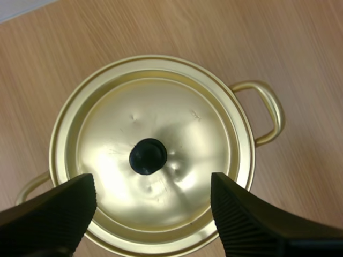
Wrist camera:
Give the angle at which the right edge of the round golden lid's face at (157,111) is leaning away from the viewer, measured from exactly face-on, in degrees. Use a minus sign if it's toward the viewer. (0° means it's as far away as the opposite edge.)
-7
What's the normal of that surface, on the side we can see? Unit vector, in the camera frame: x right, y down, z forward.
x=-0.06, y=-0.05, z=-1.00
